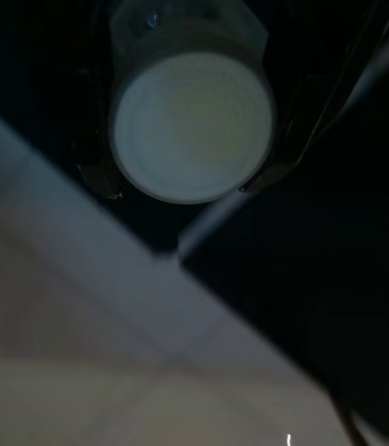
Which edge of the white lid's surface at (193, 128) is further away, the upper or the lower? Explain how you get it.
Normal (right, down, forward): (0.16, 0.60, -0.78)
Result: lower
